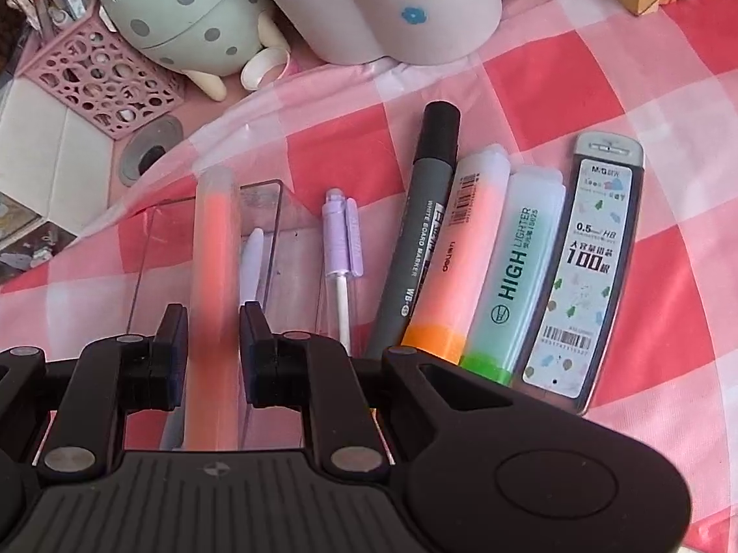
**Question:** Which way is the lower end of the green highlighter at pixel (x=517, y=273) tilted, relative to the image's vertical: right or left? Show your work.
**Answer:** Ends: lower (x=481, y=377); upper (x=543, y=166)
Result: Left

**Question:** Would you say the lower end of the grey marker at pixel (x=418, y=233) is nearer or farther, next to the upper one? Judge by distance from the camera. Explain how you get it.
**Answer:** Ends: lower (x=380, y=361); upper (x=446, y=101)
Axis, upper to lower (right, down, forward): [-0.28, 0.93, -0.25]
Result: Nearer

